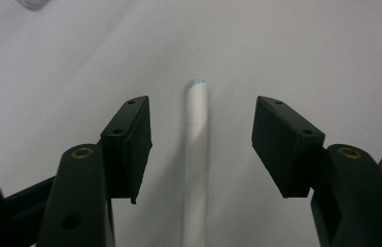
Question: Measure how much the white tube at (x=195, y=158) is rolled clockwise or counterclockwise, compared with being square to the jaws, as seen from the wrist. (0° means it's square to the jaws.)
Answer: 1 degree clockwise

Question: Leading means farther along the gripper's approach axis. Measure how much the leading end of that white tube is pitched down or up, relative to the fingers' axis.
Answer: 65 degrees up

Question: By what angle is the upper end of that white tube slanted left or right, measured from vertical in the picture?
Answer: 1 degree right

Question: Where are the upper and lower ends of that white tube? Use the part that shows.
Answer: (x=196, y=79) and (x=193, y=246)

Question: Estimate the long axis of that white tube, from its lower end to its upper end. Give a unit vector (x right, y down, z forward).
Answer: (0.02, -0.99, 0.13)

